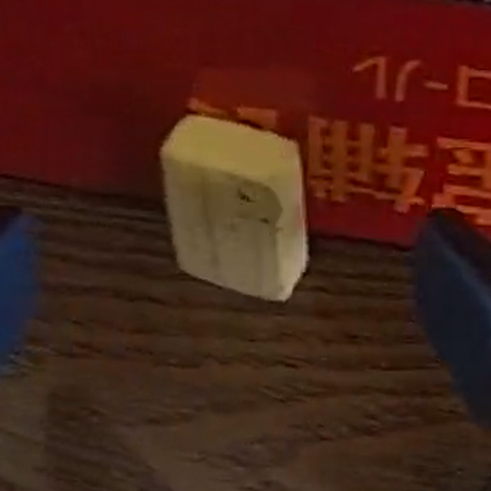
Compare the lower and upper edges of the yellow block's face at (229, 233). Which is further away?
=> Lower
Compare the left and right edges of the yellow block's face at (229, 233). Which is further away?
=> Left
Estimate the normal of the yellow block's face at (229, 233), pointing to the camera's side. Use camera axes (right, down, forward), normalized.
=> [-0.29, 0.74, -0.61]
